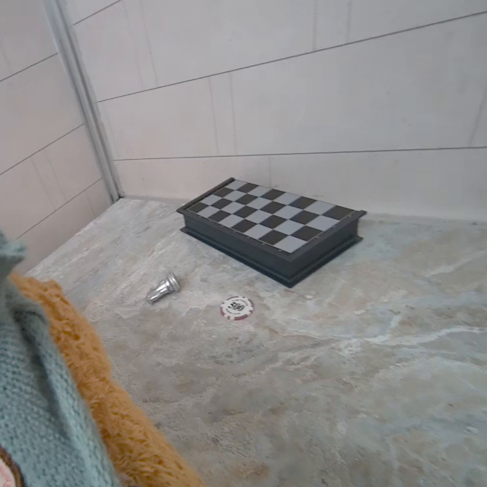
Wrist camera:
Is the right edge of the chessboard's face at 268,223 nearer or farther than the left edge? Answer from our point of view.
nearer

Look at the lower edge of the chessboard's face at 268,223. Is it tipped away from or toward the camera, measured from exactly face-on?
toward

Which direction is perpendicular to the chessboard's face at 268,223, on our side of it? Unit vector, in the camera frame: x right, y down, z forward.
(-0.12, -0.83, -0.54)

